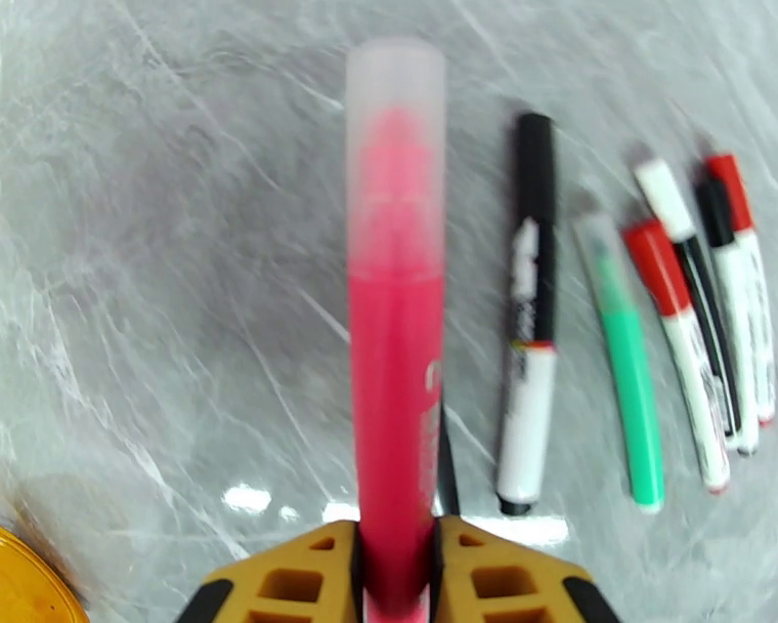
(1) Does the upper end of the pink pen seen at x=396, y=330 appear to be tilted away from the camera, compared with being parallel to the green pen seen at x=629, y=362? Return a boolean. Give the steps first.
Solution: Ends: upper x=396, y=39; lower x=397, y=620
Axis, lower to upper (right, down, forward): (-0.01, -0.97, -0.23)
Other ends: upper x=590, y=211; lower x=647, y=514
Other axis, lower to upper: (-0.33, -0.94, -0.07)
Result: false
